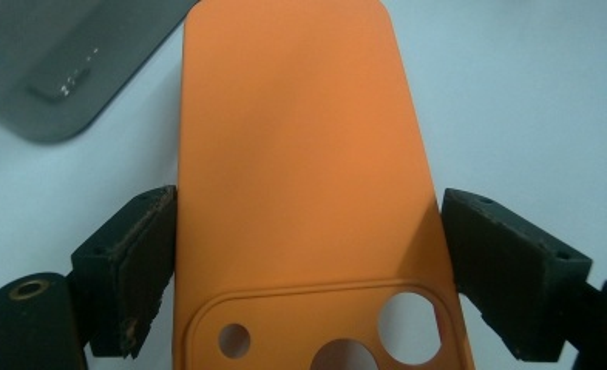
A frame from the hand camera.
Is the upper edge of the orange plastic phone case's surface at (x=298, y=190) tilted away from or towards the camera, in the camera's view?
Away
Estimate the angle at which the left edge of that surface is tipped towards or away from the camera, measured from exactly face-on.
4 degrees towards
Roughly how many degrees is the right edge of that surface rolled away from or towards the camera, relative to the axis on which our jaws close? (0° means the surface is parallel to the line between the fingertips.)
1 degree away
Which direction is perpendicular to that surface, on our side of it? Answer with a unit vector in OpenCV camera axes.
[0.08, -0.35, -0.93]
